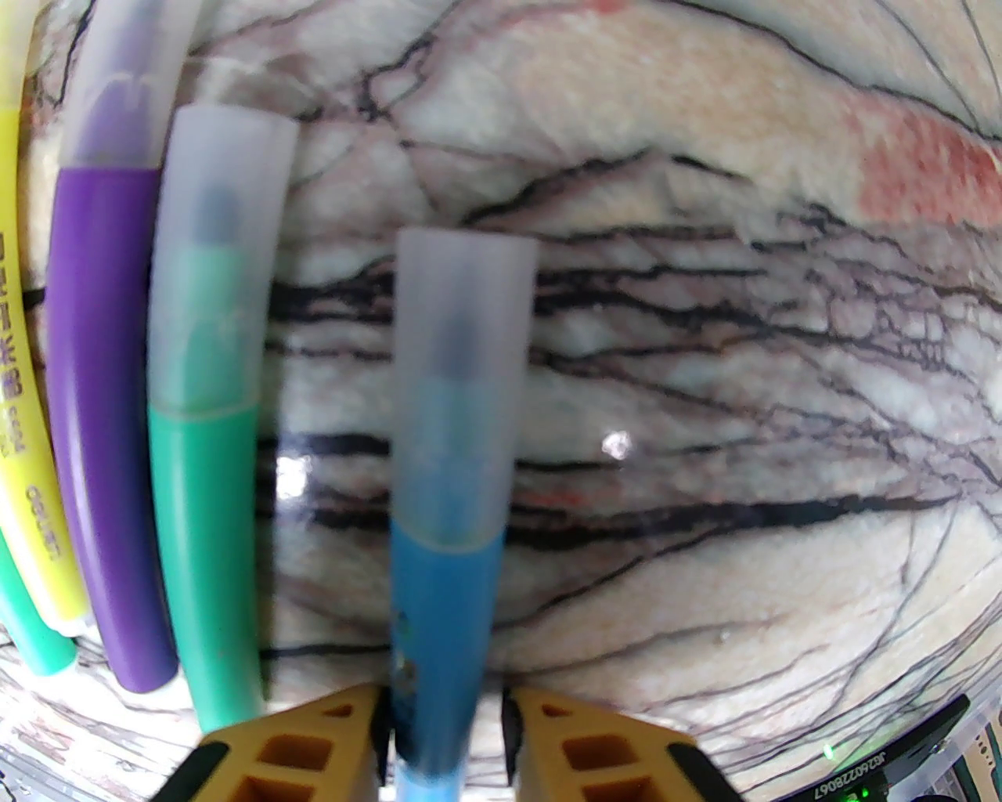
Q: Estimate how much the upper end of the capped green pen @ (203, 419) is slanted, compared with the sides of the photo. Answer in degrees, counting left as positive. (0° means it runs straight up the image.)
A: 0
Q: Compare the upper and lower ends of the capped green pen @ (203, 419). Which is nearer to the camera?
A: Upper.
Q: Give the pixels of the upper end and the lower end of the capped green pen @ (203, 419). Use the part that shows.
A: (234, 106) and (238, 731)
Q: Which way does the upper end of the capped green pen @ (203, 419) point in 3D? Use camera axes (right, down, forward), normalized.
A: (0.19, -0.94, -0.29)
